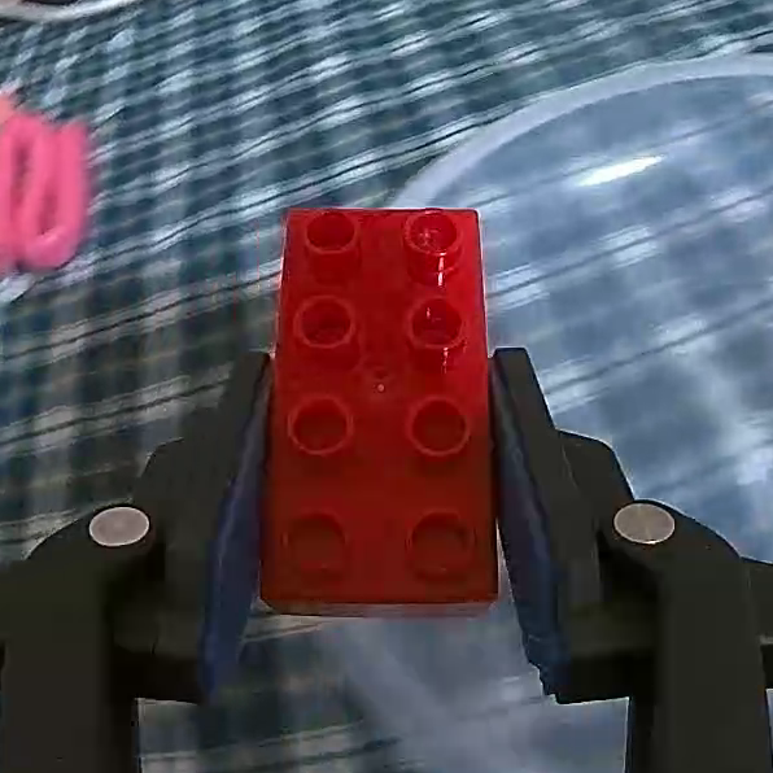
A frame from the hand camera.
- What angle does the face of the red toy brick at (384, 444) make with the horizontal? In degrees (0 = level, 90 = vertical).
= 20°
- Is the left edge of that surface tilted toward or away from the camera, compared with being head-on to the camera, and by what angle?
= Away from the camera by 1°
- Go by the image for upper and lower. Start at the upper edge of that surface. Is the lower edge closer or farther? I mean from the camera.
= Closer
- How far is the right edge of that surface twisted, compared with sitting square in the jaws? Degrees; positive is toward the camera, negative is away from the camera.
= 1
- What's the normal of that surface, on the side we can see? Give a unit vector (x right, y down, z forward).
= x=-0.01, y=-0.35, z=-0.94
